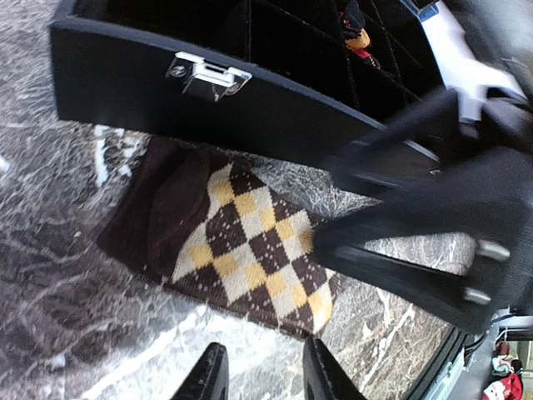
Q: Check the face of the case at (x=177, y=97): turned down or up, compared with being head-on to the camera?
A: Down.
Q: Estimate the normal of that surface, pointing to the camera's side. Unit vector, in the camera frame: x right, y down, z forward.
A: (0.01, 0.98, -0.20)
